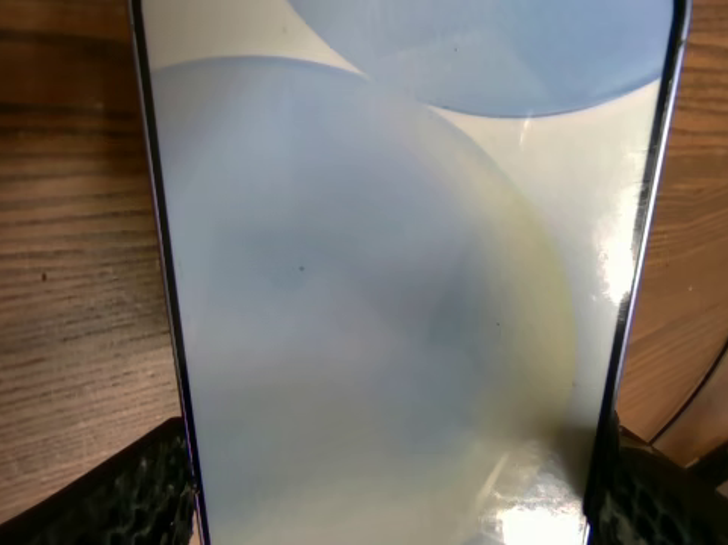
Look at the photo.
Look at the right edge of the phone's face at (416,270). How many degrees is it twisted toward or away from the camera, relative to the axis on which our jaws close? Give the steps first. Normal (right, down, forward): x=-0.07, y=0.34, z=-0.94
Line between the fingertips: x=1.00, y=0.01, z=-0.08
Result: 1° away from the camera
